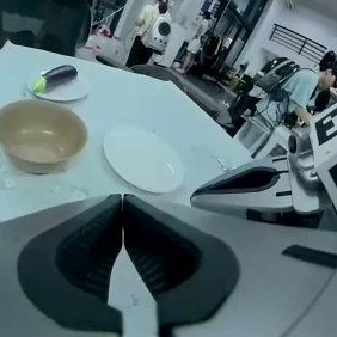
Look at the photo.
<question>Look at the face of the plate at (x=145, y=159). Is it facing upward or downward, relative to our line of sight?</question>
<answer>upward</answer>
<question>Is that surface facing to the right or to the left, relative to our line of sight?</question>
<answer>to the right</answer>
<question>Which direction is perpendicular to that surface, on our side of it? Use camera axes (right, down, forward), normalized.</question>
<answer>(0.51, -0.65, -0.57)</answer>
